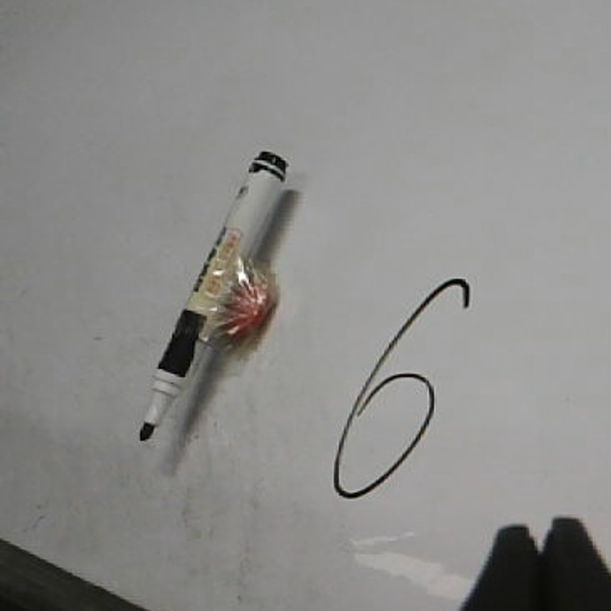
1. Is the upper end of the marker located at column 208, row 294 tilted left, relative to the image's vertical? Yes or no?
no
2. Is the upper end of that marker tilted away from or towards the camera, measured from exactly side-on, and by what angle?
away by 9°
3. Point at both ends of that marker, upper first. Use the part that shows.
column 275, row 155 and column 138, row 438
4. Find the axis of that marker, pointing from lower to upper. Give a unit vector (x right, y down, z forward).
(0.40, -0.90, 0.19)
